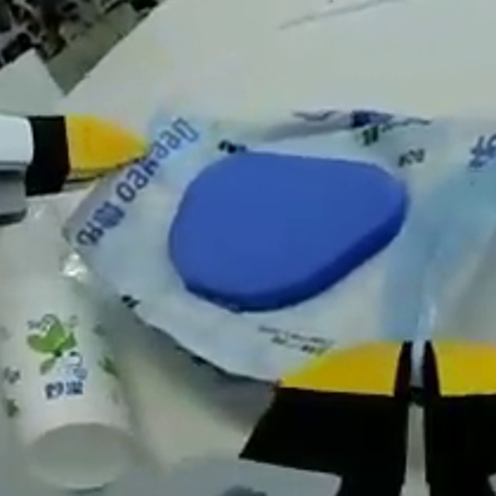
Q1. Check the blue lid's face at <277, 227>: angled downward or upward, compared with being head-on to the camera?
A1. Up.

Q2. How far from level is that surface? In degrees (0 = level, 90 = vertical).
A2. 6°.

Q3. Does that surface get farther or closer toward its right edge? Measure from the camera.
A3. Closer.

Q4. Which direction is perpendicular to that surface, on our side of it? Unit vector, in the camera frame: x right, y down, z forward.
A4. x=-0.50, y=-0.54, z=-0.68

